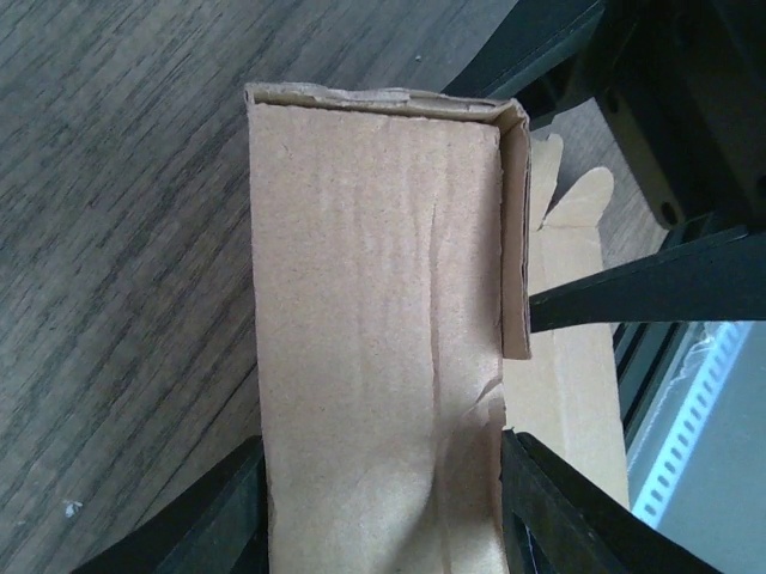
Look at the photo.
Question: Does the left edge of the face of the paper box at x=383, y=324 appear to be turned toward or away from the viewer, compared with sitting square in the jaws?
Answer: toward

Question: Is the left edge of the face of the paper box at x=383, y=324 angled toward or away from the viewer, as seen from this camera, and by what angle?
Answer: 18 deg toward

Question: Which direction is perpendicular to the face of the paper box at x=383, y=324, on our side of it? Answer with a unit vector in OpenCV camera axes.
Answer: x=0.31, y=-0.04, z=-0.95

